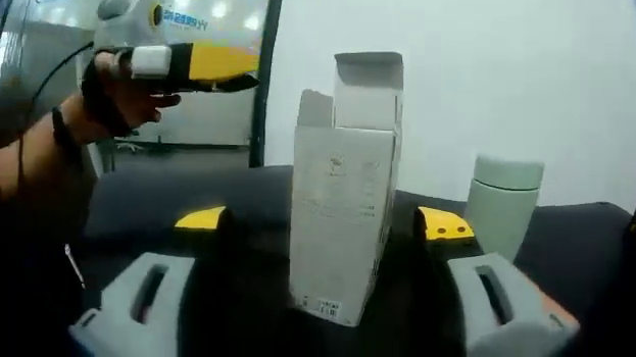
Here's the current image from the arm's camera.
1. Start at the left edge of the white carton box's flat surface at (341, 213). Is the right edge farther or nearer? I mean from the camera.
Nearer.
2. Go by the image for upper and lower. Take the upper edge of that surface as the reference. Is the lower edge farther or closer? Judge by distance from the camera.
Farther.
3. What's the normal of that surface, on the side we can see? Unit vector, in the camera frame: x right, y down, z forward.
x=-0.42, y=0.24, z=-0.88
